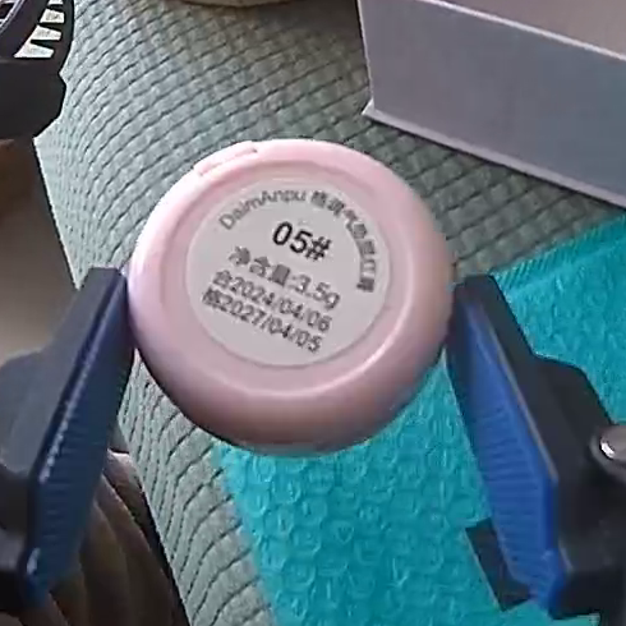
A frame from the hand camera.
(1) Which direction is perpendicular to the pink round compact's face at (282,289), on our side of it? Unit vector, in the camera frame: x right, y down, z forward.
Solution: (-0.06, -0.29, -0.96)
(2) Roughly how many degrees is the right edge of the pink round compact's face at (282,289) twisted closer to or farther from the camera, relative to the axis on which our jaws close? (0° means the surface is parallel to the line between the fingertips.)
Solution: closer by 5 degrees
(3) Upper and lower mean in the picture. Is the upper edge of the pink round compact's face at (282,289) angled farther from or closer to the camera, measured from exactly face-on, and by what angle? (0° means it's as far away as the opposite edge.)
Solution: farther by 19 degrees
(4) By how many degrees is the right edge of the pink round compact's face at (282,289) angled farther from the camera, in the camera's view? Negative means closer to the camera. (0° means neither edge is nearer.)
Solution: -6
